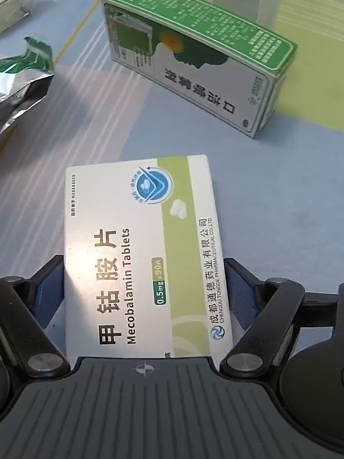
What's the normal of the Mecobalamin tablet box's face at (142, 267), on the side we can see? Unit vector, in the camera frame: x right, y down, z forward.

x=0.01, y=-0.29, z=-0.96

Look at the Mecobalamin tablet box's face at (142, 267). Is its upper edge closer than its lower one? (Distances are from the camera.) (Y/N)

N

